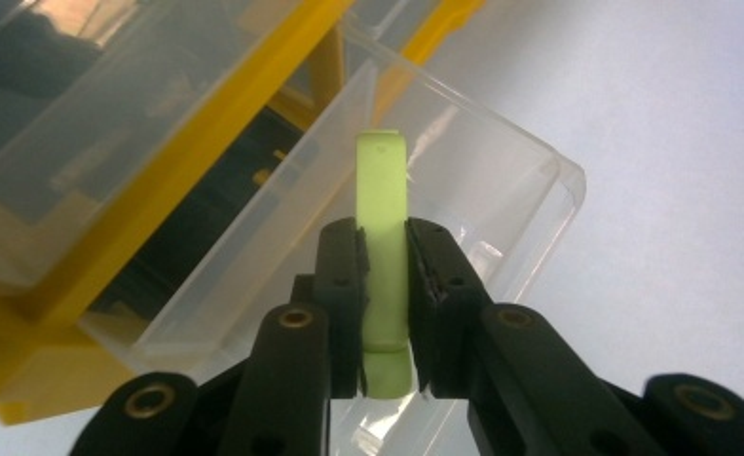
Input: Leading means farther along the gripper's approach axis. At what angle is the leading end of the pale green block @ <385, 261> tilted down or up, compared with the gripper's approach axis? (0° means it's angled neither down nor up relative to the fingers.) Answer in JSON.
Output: {"direction": "up", "degrees": 62}
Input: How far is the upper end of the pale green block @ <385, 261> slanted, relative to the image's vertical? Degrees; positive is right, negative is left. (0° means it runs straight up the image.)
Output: -2
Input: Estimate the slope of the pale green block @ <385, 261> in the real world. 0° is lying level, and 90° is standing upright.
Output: 6°
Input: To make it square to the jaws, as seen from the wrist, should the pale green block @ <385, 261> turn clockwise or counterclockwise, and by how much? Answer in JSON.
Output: {"turn": "clockwise", "degrees": 1}
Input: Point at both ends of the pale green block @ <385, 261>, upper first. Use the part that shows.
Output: <381, 131> and <388, 398>
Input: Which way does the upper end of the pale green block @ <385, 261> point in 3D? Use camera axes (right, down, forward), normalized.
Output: (-0.02, -0.99, 0.16)
